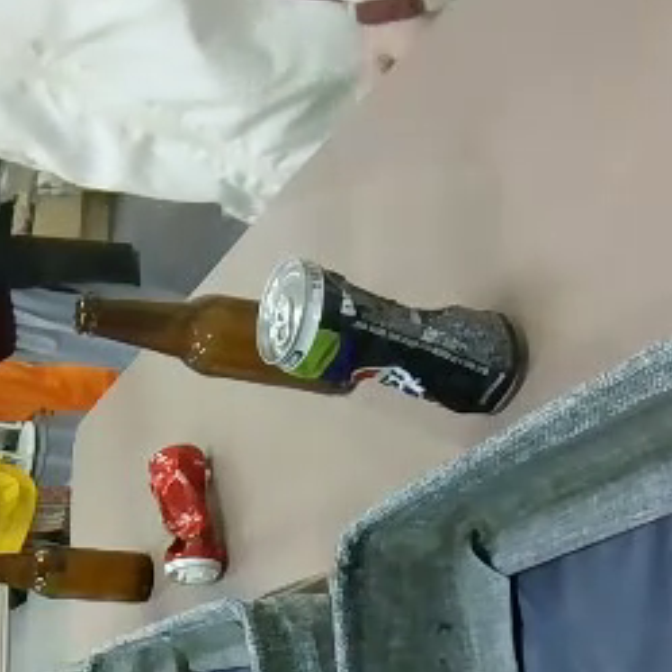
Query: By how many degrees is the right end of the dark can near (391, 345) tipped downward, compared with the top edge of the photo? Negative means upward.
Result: 14
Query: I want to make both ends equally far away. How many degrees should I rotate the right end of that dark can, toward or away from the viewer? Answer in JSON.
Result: {"turn": "toward", "degrees": 27}
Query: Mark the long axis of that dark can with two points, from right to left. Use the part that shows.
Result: (523, 380) and (258, 313)
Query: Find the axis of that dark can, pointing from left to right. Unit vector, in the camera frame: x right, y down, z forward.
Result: x=0.89, y=0.21, z=0.40
